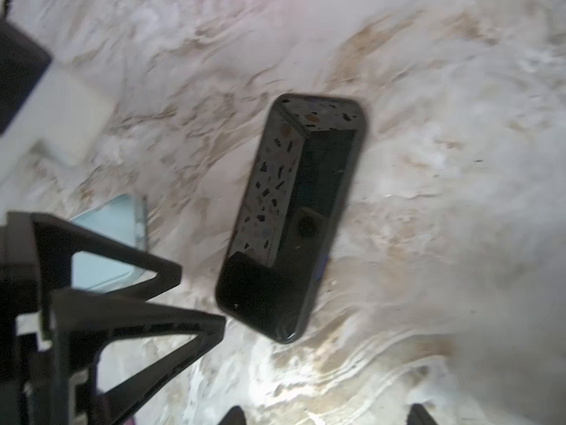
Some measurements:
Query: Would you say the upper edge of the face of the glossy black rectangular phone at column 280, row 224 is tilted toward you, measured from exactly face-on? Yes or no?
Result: No.
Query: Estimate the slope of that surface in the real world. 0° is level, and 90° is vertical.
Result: 1°.
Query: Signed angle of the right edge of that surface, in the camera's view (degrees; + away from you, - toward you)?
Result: -32
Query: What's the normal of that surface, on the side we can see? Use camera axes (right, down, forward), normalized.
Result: [-0.52, -0.23, -0.82]
